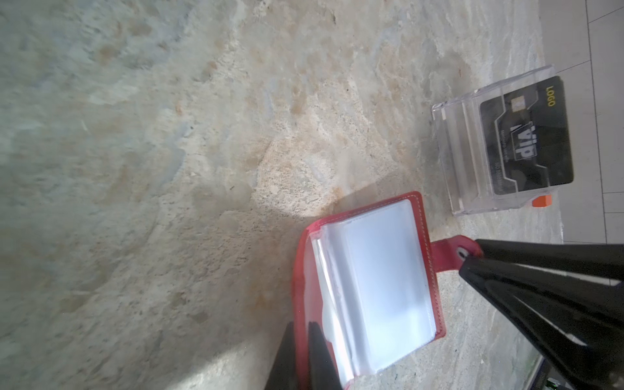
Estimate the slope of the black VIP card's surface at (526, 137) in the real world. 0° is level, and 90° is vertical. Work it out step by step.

Normal (right, down, forward): (-0.39, 0.16, -0.91)
Up: (0.55, -0.07, -0.83)
Result: 58 deg

